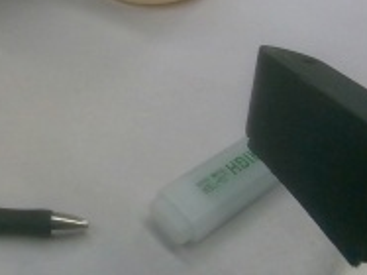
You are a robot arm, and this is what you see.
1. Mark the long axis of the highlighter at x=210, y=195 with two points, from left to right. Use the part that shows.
x=159, y=231 and x=262, y=157
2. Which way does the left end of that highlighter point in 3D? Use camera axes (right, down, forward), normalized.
(-0.74, 0.49, -0.47)
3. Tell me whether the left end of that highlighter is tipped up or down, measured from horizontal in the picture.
down
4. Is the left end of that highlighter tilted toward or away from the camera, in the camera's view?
toward
